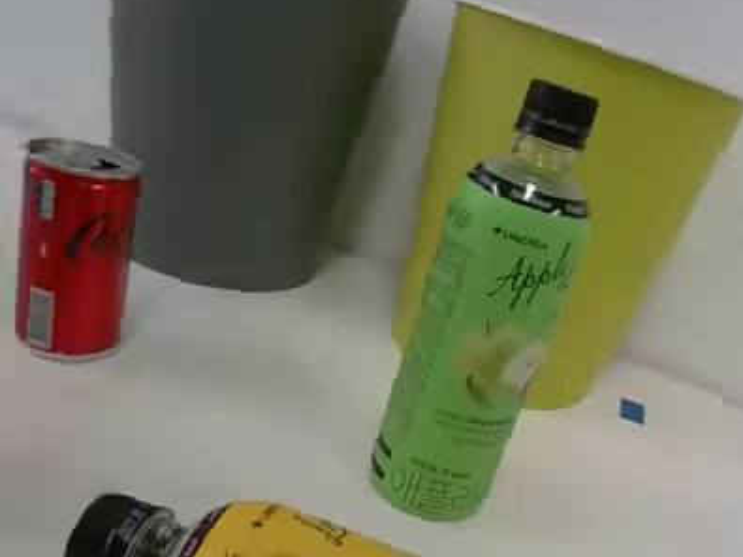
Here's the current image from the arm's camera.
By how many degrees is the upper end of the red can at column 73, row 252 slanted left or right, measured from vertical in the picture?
Right by 5°.

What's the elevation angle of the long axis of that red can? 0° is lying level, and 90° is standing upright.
89°.

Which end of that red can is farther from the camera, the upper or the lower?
Lower.

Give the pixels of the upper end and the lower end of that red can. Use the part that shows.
column 84, row 143 and column 63, row 358

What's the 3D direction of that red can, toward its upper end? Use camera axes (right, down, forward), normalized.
x=0.26, y=-0.91, z=-0.31

